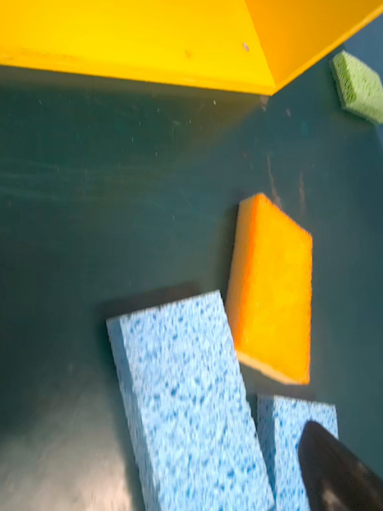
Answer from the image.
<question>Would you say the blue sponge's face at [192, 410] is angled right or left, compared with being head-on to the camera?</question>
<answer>right</answer>
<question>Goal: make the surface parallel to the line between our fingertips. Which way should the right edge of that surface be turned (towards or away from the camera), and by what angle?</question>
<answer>turn it towards the camera by 31 deg</answer>
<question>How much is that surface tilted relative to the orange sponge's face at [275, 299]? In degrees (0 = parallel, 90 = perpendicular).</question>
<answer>1 deg</answer>
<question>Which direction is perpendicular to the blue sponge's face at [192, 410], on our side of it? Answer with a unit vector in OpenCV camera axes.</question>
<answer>x=0.65, y=-0.23, z=-0.72</answer>
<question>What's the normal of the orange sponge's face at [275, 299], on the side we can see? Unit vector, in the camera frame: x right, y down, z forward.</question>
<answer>x=0.65, y=-0.22, z=-0.73</answer>
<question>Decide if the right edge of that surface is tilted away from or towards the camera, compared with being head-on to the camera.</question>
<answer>away from the camera</answer>
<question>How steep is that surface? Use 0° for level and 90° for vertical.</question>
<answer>2 deg</answer>
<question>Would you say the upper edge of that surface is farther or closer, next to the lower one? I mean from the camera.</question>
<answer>farther</answer>
